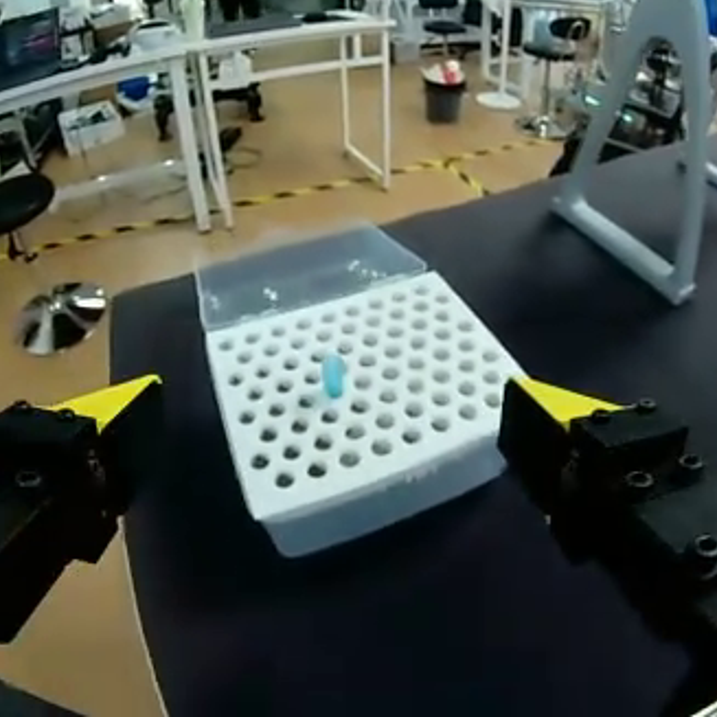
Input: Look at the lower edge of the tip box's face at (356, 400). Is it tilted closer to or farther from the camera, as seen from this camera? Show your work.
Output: Normal (right, down, forward): (0.01, -0.66, -0.75)
Result: closer to the camera
